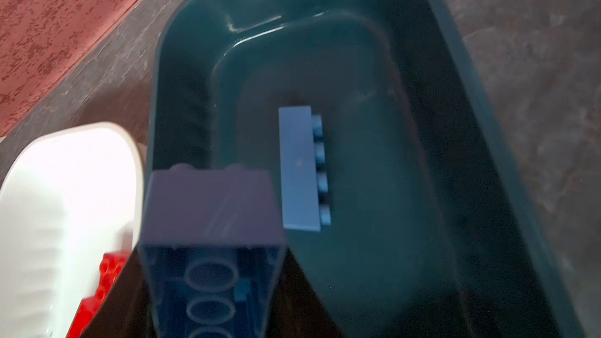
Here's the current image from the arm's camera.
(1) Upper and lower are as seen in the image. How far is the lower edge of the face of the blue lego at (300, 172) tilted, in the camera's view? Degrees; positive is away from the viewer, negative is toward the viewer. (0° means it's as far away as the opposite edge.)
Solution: -6
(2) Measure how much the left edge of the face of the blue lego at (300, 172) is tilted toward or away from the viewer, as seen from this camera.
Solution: Away by 7°.
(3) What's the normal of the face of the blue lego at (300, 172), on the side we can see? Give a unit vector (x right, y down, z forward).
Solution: (-0.11, -0.11, -0.99)
